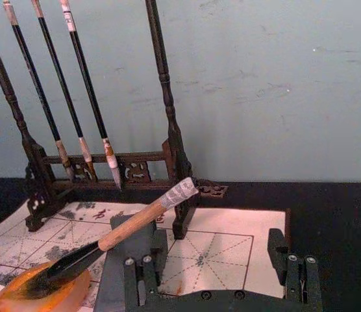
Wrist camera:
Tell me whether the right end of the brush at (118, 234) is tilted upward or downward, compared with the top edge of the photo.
Upward.
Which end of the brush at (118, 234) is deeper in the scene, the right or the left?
The left end.
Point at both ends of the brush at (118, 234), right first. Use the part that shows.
(194, 182) and (13, 306)
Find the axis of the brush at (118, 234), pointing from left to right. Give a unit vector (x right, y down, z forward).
x=0.78, y=-0.57, z=-0.26
